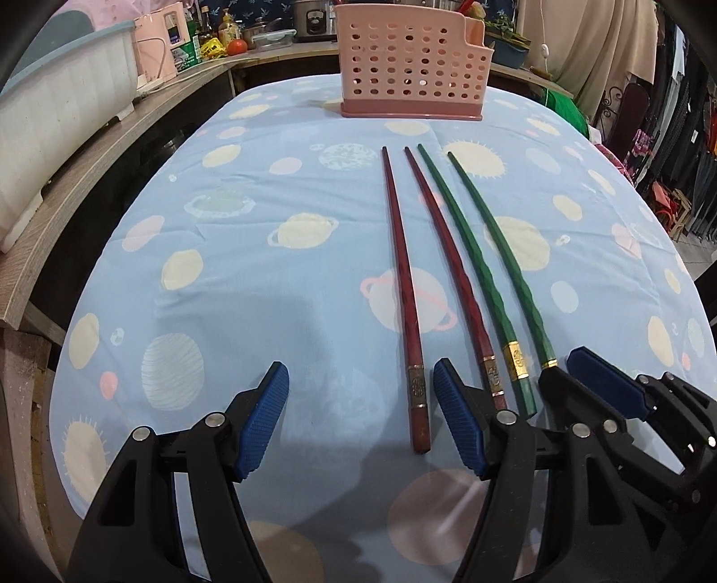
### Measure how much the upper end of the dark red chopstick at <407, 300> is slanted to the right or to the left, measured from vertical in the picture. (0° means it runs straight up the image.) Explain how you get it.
Ends: upper <383, 146>; lower <421, 453>
Result: Left by 7°

